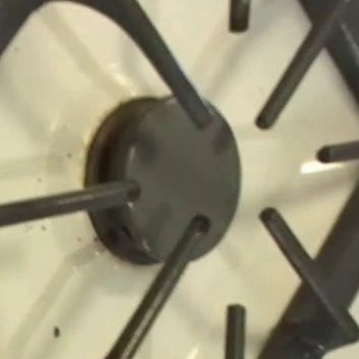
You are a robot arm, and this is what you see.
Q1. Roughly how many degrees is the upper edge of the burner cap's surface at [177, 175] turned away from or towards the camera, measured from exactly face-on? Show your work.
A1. Normal (right, down, forward): (0.75, -0.05, -0.66)
Result: 5° away from the camera.

